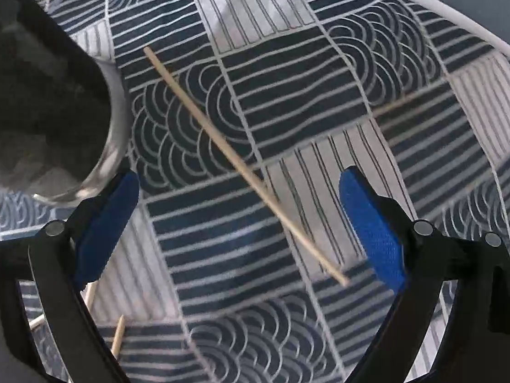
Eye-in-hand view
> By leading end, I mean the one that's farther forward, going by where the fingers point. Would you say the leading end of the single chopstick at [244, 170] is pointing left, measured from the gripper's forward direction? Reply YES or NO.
YES
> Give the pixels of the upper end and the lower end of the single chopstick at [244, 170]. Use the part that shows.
[145, 47] and [348, 285]
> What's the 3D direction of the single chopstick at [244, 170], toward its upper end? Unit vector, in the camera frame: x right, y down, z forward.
x=-0.65, y=-0.76, z=0.06
